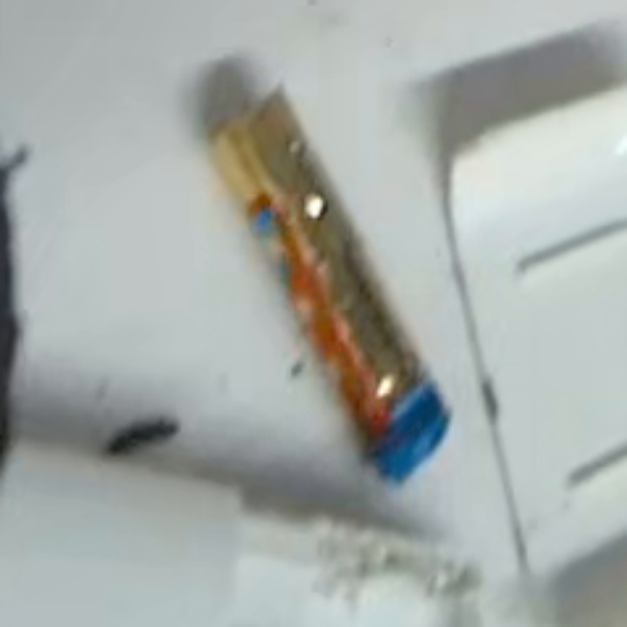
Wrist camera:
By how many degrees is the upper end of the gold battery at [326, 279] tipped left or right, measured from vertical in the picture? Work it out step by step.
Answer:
Ends: upper [238, 108]; lower [421, 462]
Result: left by 27 degrees
